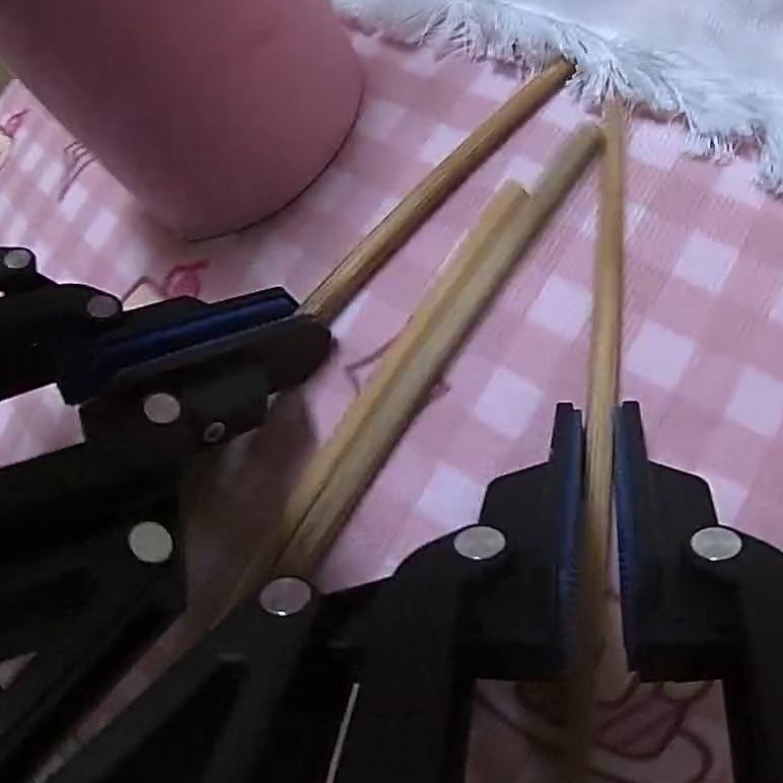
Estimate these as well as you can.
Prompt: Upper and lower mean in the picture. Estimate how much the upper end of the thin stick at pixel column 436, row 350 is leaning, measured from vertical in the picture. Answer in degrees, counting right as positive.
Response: 35

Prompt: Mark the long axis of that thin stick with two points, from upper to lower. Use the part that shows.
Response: column 596, row 128 and column 287, row 575

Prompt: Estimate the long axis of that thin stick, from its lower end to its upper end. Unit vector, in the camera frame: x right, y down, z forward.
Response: (0.57, -0.82, 0.02)

